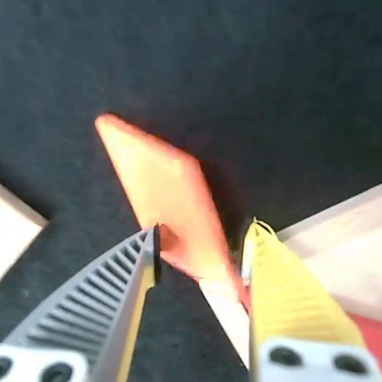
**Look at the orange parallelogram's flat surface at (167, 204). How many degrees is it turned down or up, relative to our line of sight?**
26 degrees down

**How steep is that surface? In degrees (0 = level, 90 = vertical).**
16 degrees

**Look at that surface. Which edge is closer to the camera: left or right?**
right

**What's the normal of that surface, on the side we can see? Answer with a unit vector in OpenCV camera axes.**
(-0.24, 0.39, -0.89)

